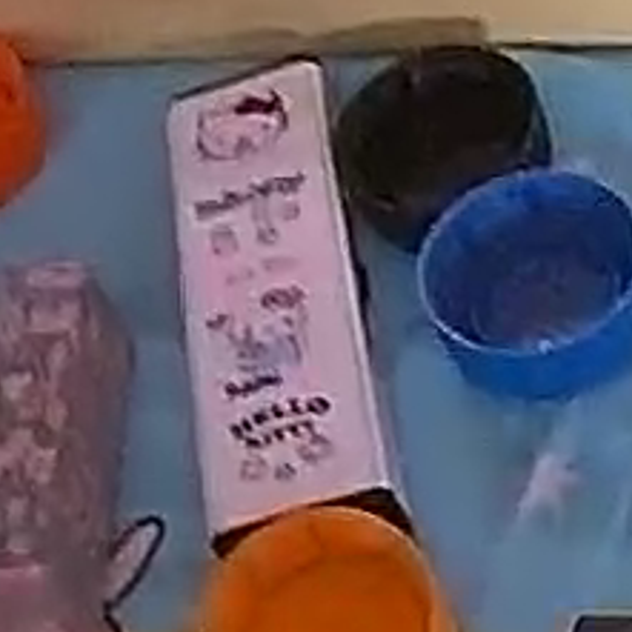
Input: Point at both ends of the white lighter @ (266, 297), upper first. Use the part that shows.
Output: (234, 71) and (304, 522)
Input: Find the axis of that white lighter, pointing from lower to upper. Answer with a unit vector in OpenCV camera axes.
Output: (-0.14, -0.78, 0.61)
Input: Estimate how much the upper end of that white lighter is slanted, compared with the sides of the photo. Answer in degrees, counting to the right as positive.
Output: -9
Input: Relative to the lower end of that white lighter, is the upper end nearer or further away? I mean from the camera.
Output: further away
